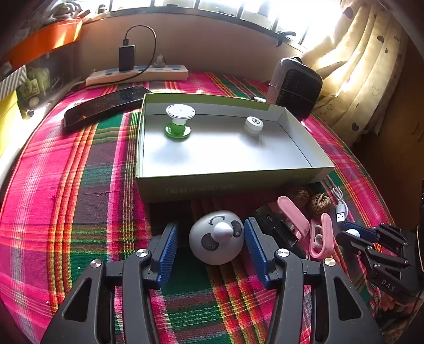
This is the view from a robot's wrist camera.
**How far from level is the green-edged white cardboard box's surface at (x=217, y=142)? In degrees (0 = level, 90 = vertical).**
2 degrees

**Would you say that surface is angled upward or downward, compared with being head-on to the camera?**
up

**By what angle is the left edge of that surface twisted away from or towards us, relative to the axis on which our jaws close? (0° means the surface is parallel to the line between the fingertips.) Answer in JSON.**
{"direction": "towards", "degrees": 12}

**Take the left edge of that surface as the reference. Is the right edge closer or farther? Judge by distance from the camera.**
farther

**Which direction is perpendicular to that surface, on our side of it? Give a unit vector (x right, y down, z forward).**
(0.22, -0.63, -0.75)

